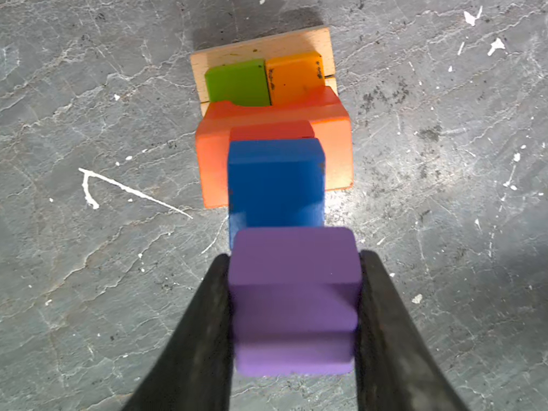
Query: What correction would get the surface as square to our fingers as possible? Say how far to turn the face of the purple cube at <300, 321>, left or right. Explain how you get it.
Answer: Normal (right, down, forward): (-0.02, 0.57, -0.82)
Fingers: (0.04, -0.72, 0.70)
Result: Turn it 1 deg left
